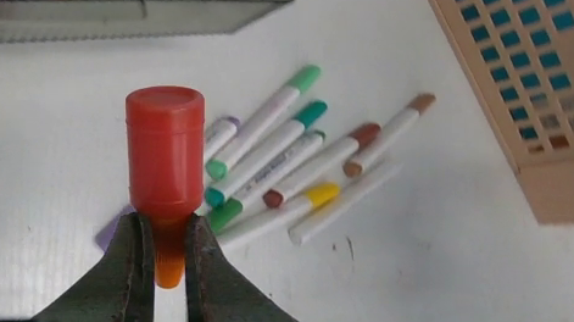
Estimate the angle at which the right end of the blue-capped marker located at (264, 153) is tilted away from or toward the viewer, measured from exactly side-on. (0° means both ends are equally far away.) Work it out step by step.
Ends: right (324, 102); left (207, 202)
Axis, left to right (right, down, forward): x=0.59, y=-0.54, z=0.59
Result: Away by 36°

